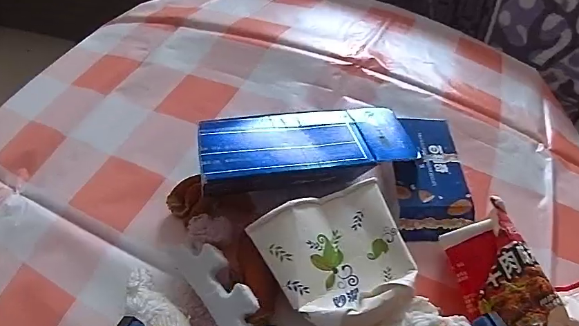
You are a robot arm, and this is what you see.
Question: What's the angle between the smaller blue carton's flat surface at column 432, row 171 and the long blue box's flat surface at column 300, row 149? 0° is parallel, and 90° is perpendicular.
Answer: 10°

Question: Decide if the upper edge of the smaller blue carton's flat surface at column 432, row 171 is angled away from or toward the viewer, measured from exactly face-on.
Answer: away

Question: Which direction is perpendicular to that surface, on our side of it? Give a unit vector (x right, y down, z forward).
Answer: [0.01, -0.69, -0.72]

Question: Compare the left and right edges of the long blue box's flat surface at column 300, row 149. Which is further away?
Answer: right

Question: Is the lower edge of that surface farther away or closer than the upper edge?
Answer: closer

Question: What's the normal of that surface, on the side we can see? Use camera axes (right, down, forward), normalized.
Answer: [0.18, -0.69, -0.70]

